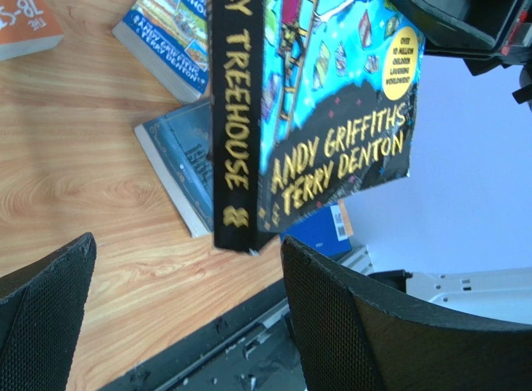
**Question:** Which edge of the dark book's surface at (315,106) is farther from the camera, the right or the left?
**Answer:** Right

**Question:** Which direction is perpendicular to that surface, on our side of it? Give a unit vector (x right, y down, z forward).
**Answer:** [0.79, 0.22, -0.57]

